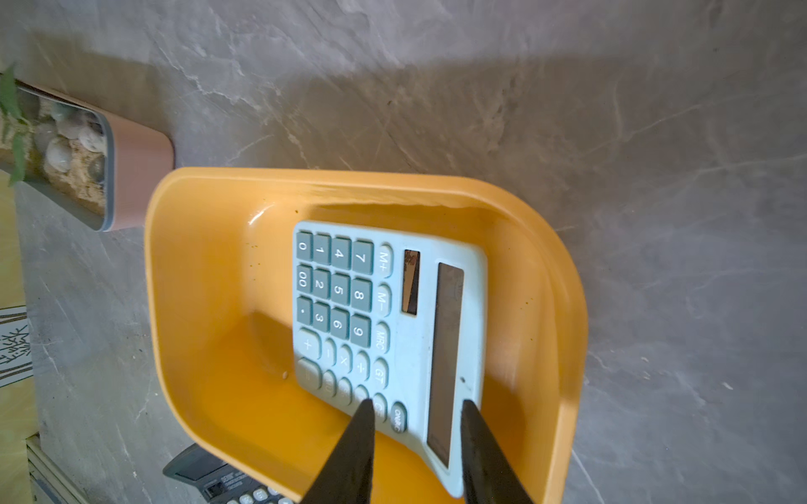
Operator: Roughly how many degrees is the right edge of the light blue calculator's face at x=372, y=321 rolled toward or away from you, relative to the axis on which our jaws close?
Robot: toward by 31 deg
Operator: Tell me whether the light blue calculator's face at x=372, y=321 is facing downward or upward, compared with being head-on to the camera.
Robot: down
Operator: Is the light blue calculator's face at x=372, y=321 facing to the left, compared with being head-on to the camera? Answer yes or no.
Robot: yes
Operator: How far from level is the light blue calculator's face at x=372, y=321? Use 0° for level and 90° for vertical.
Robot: 10 deg
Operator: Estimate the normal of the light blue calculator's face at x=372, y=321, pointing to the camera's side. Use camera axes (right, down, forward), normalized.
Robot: [-0.54, 0.12, -0.83]
